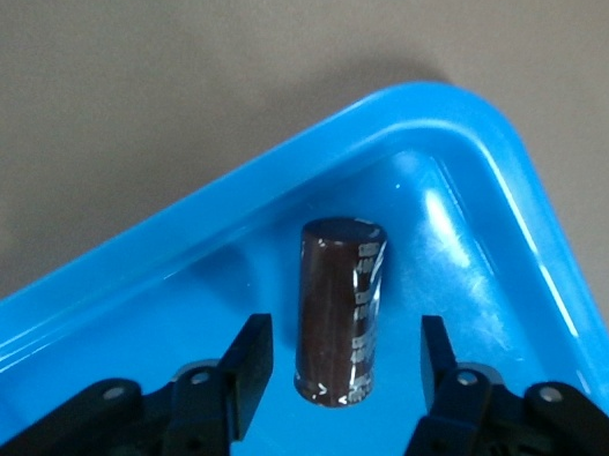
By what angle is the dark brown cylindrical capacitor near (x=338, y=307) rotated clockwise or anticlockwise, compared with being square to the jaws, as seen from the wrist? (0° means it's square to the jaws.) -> Clockwise by 7 degrees
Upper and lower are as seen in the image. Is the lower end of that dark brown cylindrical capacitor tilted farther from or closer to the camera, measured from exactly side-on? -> Farther
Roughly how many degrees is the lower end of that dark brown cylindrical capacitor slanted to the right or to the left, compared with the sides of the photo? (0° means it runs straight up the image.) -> Left by 6 degrees
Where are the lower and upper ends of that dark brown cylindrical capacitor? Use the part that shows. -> (x=328, y=406) and (x=347, y=218)
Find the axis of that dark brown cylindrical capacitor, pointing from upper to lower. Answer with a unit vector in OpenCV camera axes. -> [-0.07, 0.94, 0.34]
